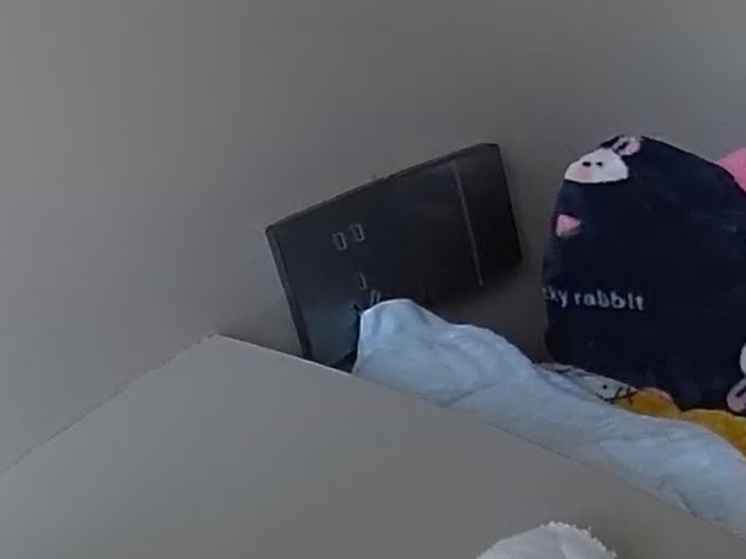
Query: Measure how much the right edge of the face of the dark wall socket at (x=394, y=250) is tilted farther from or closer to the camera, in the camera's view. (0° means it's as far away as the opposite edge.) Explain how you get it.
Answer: Normal (right, down, forward): x=0.65, y=0.11, z=-0.75
Result: Farther from the camera by 42 degrees
